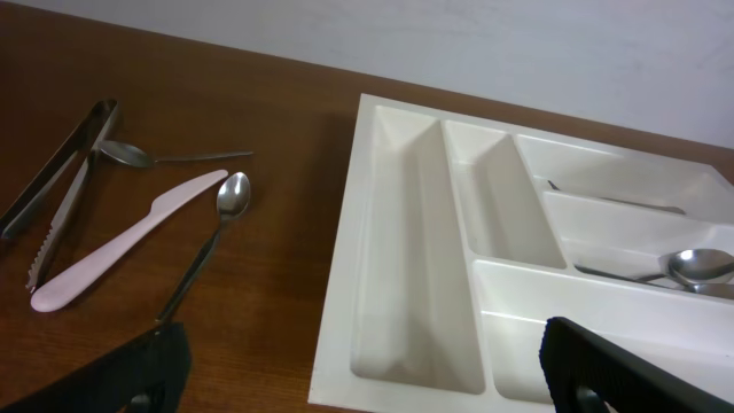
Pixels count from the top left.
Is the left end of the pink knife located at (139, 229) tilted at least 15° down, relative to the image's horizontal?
yes

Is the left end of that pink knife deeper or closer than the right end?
closer

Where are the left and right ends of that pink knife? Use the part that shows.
(37, 311) and (219, 163)

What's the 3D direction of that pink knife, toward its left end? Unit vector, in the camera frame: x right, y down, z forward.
[-0.31, 0.58, -0.76]

